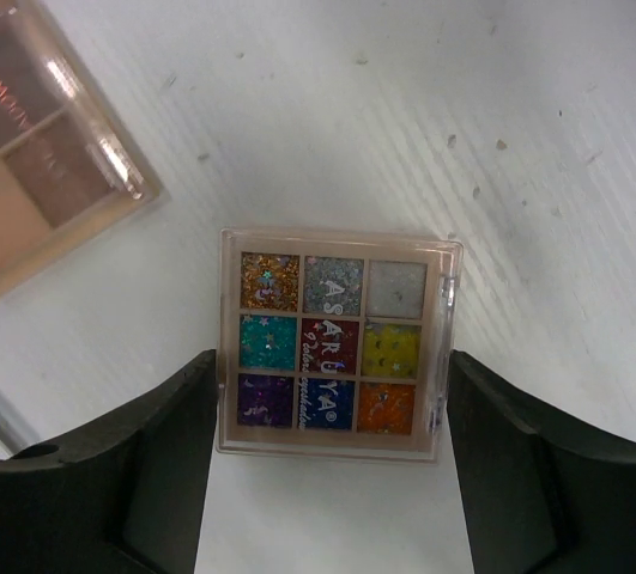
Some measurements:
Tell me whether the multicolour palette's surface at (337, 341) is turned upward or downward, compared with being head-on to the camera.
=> Down
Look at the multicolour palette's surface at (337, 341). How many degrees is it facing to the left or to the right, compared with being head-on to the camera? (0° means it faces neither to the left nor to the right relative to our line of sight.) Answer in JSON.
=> {"direction": "left", "degrees": 1}
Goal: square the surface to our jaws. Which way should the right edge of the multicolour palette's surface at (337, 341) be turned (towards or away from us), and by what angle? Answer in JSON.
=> {"turn": "away", "degrees": 1}
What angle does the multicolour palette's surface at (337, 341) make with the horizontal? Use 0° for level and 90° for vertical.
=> 8°
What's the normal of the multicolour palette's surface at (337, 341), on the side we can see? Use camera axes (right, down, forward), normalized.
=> (-0.05, 0.08, -1.00)
